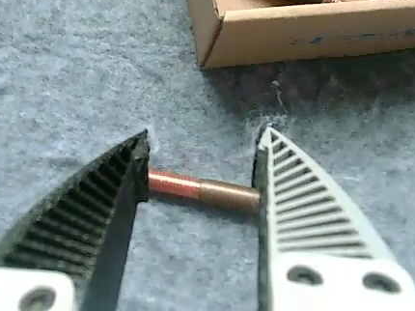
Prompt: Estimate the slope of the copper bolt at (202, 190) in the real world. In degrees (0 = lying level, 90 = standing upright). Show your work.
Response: Ends: right (258, 201); left (147, 179)
Axis, left to right (right, down, forward): x=0.98, y=0.18, z=0.06
Up: x=0.15, y=-0.16, z=-0.98
Result: 4 deg

